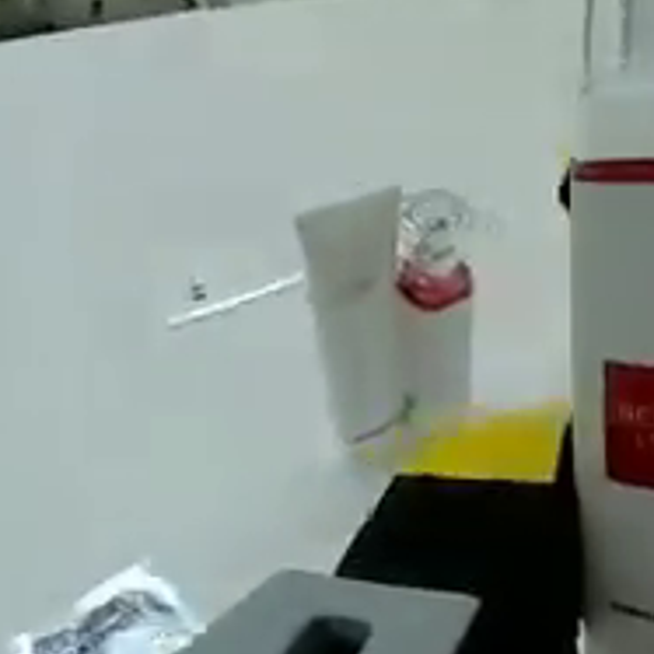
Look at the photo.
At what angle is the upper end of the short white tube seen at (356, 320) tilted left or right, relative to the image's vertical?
left by 7°
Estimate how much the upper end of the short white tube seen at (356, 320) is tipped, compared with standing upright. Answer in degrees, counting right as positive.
-3
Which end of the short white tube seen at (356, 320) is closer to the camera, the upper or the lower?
the upper end
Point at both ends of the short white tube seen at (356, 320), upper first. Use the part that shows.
(344, 187) and (376, 451)
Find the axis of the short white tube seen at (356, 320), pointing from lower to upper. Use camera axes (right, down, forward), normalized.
x=-0.09, y=-0.80, z=-0.60
